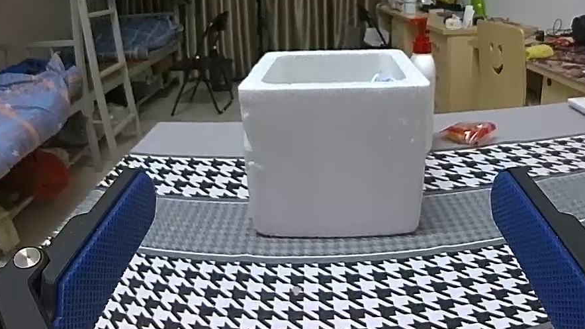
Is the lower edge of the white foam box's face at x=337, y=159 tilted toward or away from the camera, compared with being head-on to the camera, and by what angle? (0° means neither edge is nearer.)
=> away by 25 degrees
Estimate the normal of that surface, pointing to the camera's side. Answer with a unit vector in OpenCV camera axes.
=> x=-0.09, y=0.44, z=-0.89
